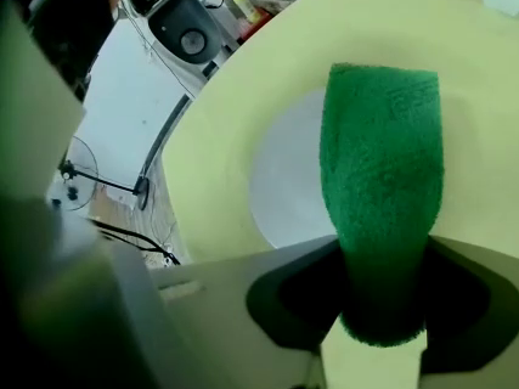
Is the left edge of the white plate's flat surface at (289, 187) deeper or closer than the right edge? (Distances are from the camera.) deeper
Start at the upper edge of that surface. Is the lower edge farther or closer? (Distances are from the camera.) closer
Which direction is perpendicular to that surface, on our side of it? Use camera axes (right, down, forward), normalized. [-0.65, -0.13, -0.75]
